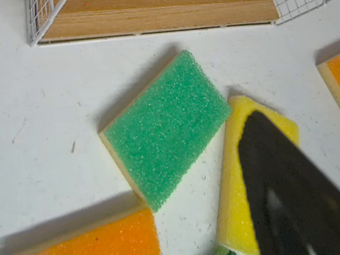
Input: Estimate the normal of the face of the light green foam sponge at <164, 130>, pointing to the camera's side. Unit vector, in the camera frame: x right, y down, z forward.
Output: (0.48, -0.09, -0.87)
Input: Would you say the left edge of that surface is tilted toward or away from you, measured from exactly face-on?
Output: toward
